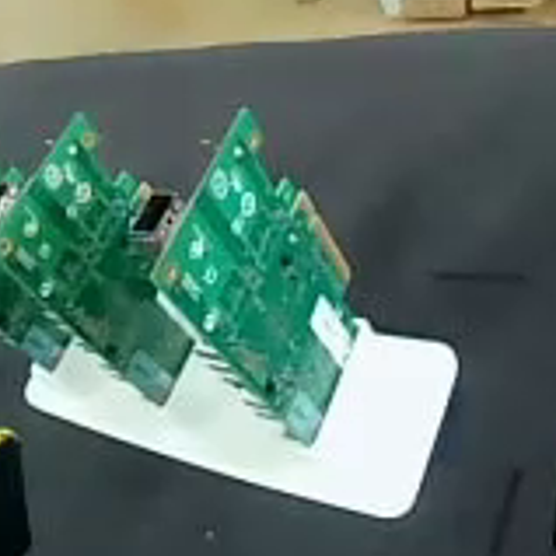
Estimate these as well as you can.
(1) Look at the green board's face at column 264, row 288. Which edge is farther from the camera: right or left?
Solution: The right edge
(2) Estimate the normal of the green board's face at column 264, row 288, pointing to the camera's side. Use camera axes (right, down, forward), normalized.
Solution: x=0.84, y=0.10, z=-0.53
